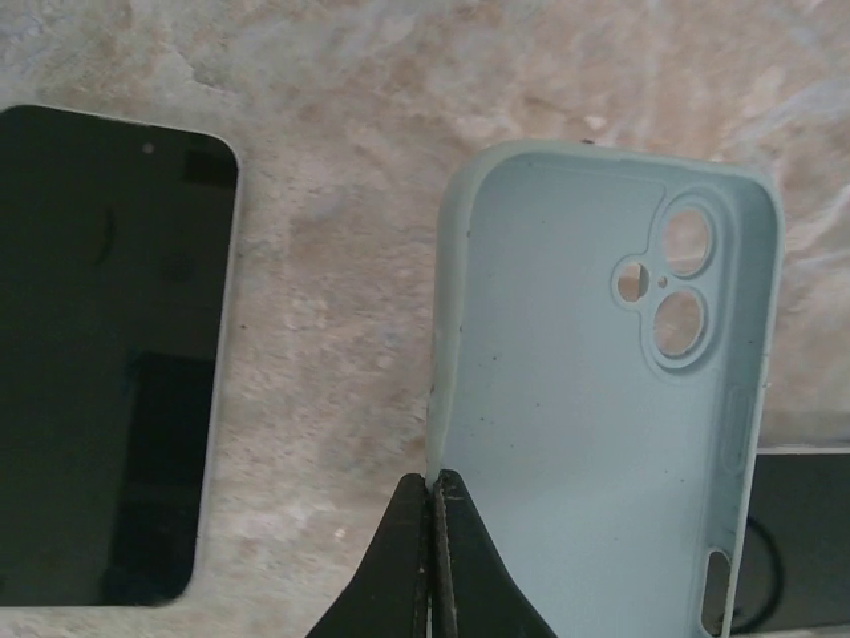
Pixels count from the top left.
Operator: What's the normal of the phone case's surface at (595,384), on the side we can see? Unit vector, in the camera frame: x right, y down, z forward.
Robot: (0.23, 0.08, -0.97)
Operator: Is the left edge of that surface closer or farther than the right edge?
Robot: closer
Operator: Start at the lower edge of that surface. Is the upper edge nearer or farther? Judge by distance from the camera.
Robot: nearer
